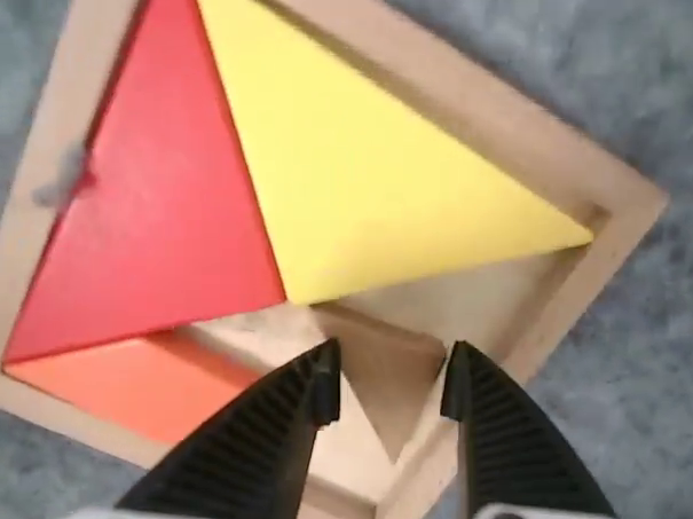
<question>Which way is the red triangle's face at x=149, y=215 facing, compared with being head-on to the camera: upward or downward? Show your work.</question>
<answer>Normal (right, down, forward): [-0.06, 0.31, -0.95]
Result: downward</answer>
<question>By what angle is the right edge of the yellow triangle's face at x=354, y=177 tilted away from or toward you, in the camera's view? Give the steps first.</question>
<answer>Normal (right, down, forward): [-0.07, 0.33, -0.94]
Result: toward me by 3 degrees</answer>
